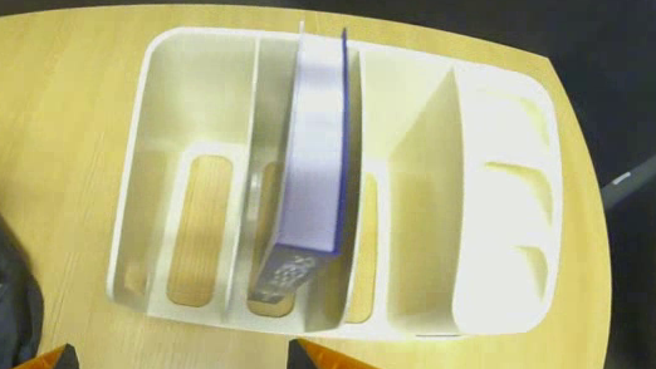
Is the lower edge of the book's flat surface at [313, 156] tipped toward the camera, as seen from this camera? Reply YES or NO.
YES

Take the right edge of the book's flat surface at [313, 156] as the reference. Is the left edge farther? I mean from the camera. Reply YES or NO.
NO

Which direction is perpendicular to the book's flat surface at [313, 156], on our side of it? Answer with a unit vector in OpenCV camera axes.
(0.20, -0.41, -0.89)

